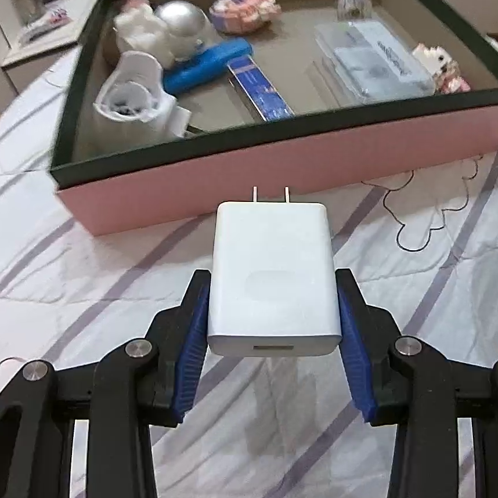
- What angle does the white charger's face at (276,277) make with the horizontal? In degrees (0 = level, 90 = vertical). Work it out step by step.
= Normal (right, down, forward): [-0.06, -0.52, -0.85]
Up: [-0.08, -0.42, -0.90]
Result: 6 degrees
